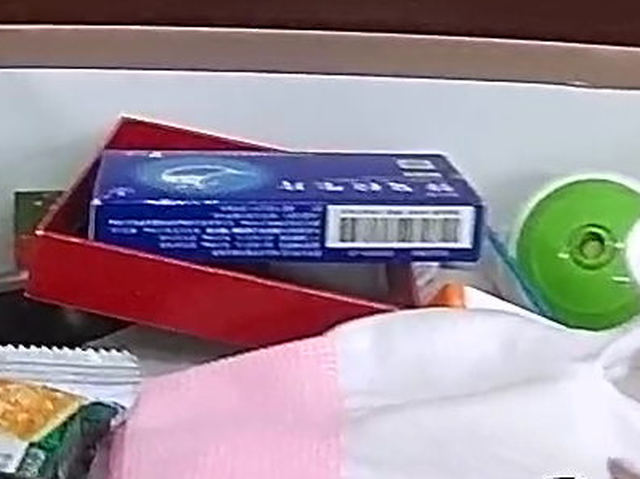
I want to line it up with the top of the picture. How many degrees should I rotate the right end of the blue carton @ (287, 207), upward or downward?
Turn it 1 deg upward.

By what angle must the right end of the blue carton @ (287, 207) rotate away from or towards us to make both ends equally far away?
Turn it 6 deg towards us.

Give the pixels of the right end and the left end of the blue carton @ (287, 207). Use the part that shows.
(482, 211) and (91, 203)

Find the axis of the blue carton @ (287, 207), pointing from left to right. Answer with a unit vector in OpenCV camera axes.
[0.99, 0.02, 0.13]

